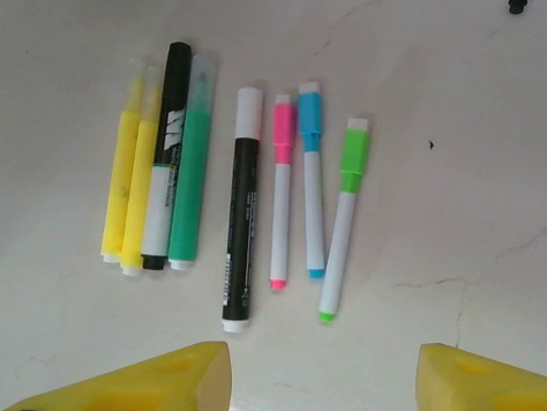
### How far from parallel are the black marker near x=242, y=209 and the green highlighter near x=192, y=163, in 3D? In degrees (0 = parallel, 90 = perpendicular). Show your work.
Ends: lower x=234, y=332; upper x=251, y=87
Axis, upper to lower (right, down, forward): x=-0.06, y=0.99, z=-0.09
Other ends: upper x=205, y=55; lower x=180, y=269
Other axis, lower to upper: x=0.10, y=-0.99, z=0.09
Result: 2 deg.

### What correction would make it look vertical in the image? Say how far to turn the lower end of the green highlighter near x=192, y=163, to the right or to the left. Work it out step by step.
Ends: lower x=180, y=269; upper x=205, y=55
Result: Turn it 7 deg right.

